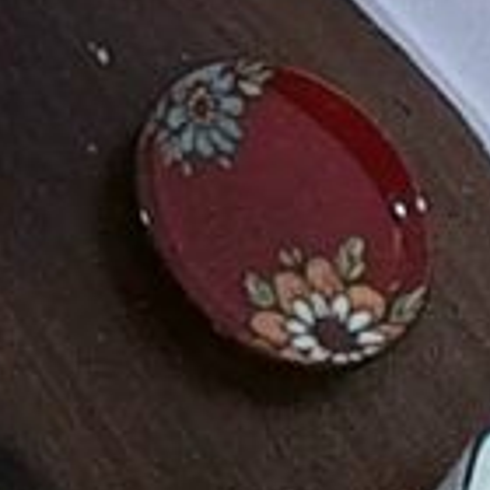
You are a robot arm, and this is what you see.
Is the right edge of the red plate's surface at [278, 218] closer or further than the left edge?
Further.

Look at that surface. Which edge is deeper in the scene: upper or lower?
The upper edge.

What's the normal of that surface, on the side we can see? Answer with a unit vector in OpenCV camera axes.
x=0.48, y=-0.48, z=-0.73

